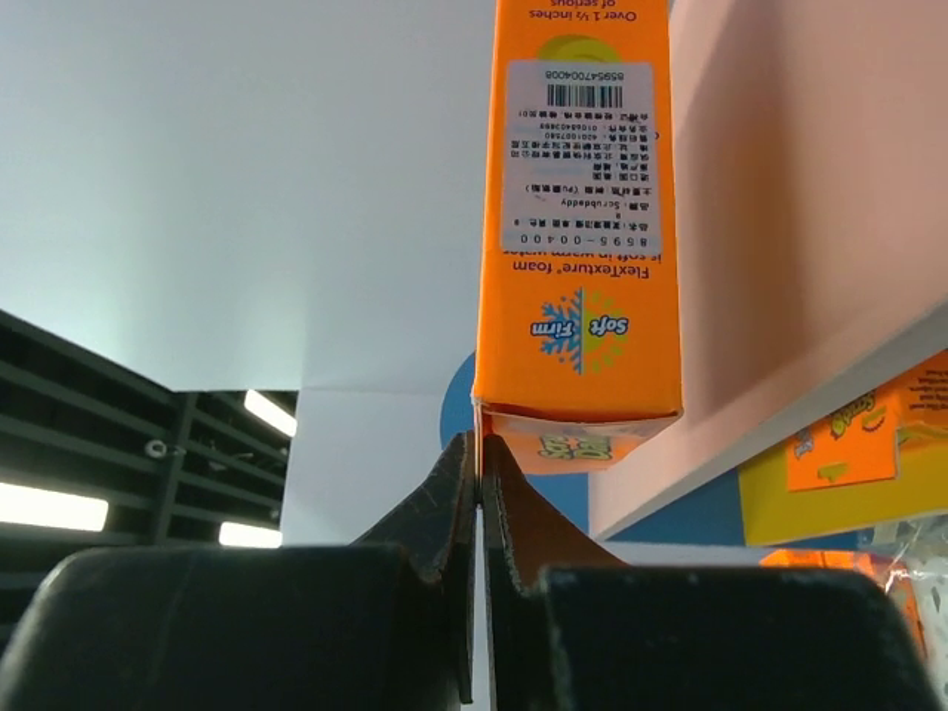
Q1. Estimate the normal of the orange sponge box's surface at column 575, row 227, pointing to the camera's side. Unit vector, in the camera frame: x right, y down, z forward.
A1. [-0.09, -0.23, -0.97]

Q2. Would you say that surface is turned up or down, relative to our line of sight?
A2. up

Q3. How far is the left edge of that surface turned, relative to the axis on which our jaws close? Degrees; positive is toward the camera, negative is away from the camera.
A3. -4

